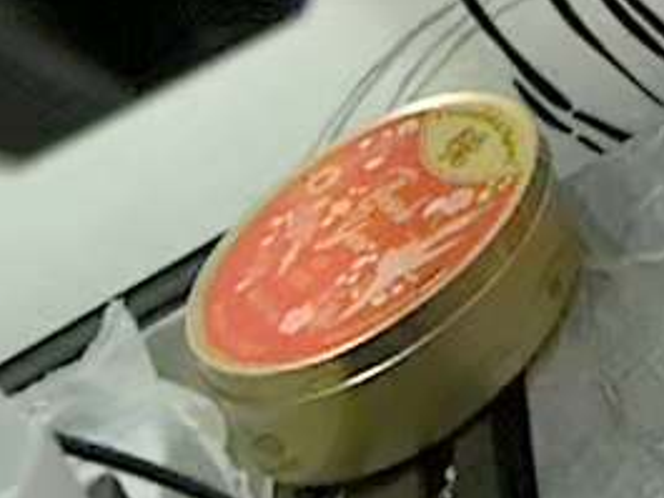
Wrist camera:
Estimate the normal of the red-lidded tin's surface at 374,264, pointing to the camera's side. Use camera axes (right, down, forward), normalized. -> [-0.42, -0.72, -0.55]
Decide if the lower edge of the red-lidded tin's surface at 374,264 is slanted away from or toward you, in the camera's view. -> Toward me
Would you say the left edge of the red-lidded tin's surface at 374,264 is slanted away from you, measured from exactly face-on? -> Yes
